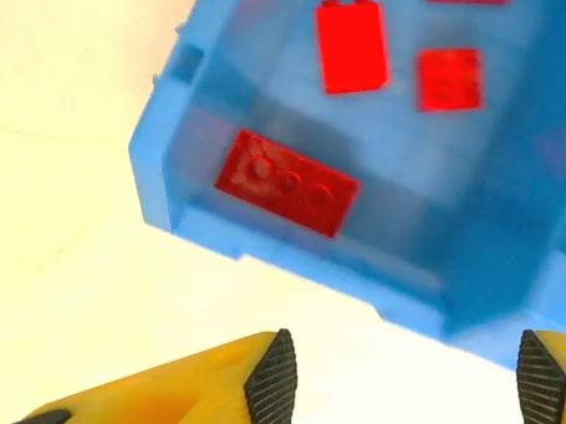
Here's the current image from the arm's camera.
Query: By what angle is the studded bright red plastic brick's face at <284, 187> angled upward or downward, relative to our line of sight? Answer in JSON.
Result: {"direction": "down", "degrees": 5}
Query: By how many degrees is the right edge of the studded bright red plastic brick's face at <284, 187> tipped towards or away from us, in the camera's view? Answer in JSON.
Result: {"direction": "towards", "degrees": 2}
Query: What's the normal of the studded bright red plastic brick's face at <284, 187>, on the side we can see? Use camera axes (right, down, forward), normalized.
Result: x=-0.04, y=0.13, z=-0.99
